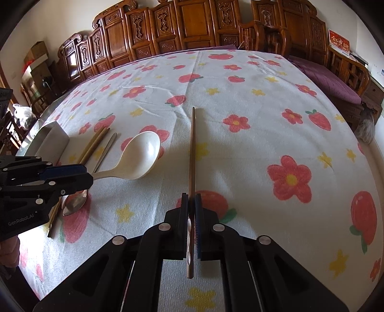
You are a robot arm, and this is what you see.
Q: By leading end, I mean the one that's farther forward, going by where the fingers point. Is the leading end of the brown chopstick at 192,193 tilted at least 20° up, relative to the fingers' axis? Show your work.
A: Ends: upper 193,107; lower 190,278
Axis, lower to upper (right, down, forward): [0.02, -0.74, 0.67]
Fingers: [-0.01, -0.22, 0.98]
Result: yes
